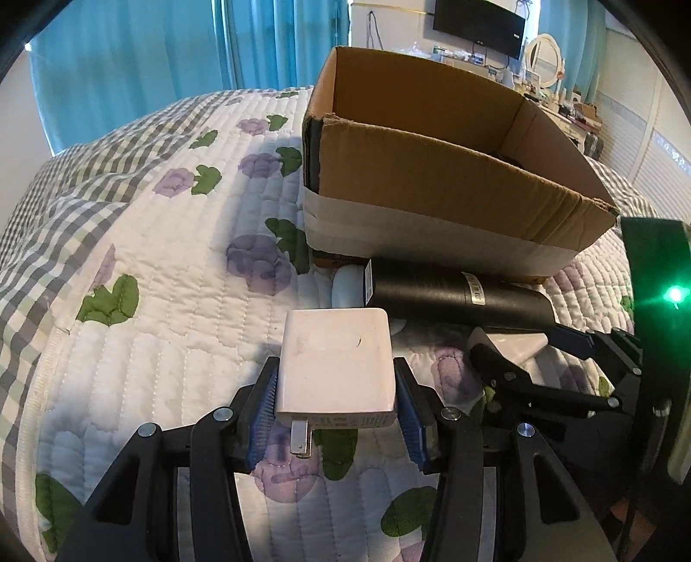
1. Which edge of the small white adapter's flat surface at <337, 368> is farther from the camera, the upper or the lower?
upper
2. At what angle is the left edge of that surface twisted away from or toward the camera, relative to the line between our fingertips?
away by 4°
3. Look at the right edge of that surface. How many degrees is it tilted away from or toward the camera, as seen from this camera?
toward by 3°
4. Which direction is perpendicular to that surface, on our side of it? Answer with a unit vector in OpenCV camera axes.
(-0.02, -0.70, -0.71)
